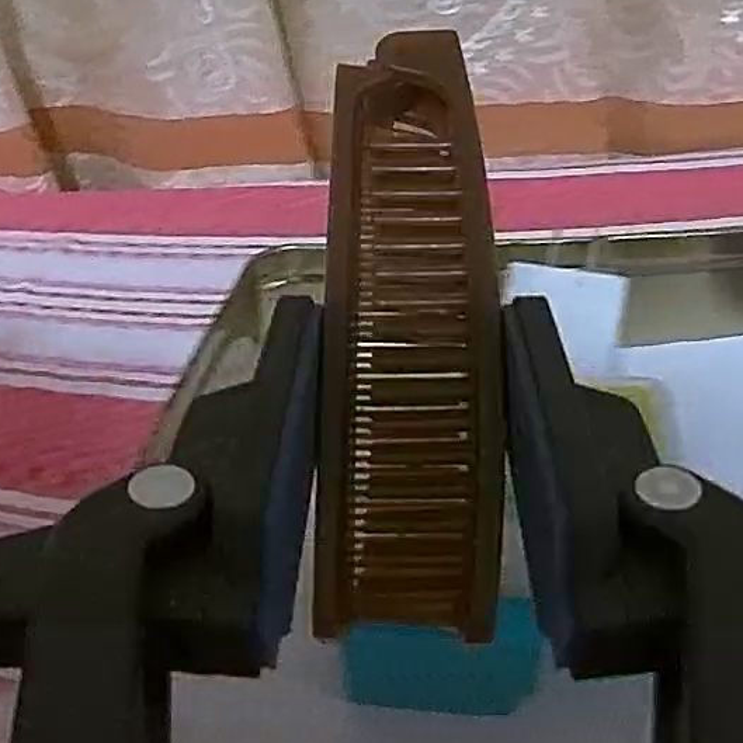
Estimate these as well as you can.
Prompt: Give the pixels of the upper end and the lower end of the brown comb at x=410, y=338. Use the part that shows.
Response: x=406, y=31 and x=413, y=642

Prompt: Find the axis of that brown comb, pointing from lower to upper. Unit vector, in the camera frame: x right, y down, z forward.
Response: x=0.01, y=-0.92, z=0.39

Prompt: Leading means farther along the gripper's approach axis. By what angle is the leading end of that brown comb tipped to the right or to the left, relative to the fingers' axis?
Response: 0 deg.

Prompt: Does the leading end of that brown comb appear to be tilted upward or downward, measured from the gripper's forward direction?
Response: Upward.

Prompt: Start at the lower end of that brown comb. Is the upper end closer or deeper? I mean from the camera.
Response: Deeper.

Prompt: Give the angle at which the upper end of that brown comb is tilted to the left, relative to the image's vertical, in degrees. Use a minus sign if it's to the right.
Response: 1

